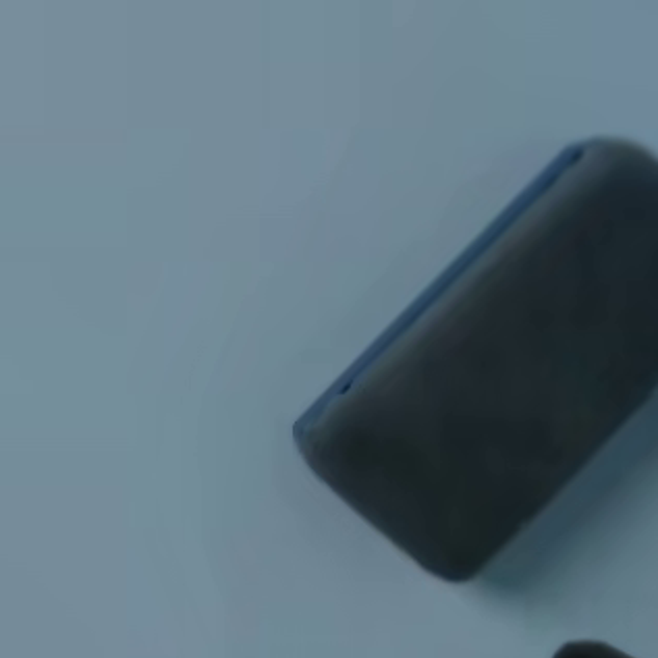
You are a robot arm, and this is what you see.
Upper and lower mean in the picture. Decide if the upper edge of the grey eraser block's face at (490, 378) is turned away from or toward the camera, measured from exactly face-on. toward
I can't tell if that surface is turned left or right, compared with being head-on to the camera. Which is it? right
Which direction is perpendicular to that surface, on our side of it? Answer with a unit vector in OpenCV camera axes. [0.21, 0.11, -0.97]
